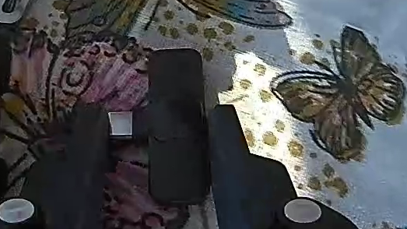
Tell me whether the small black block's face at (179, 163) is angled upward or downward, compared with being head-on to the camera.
Upward.
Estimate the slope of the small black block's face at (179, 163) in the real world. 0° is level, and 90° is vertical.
10°.
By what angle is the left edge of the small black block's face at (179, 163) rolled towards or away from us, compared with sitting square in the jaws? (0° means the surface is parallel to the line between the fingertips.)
Away from us by 2°.
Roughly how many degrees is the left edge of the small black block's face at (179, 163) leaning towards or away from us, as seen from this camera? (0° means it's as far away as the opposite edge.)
Towards us by 1°.
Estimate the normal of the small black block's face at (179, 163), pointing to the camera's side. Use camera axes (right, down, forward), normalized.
[0.06, -0.28, -0.96]
